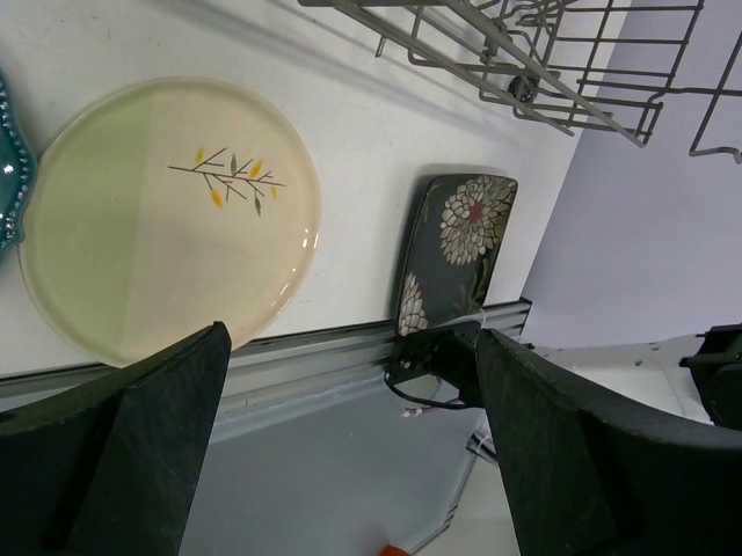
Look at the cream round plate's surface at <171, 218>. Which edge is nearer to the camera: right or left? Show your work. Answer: Normal (right, down, forward): (0.69, 0.37, -0.62)
Result: Left.
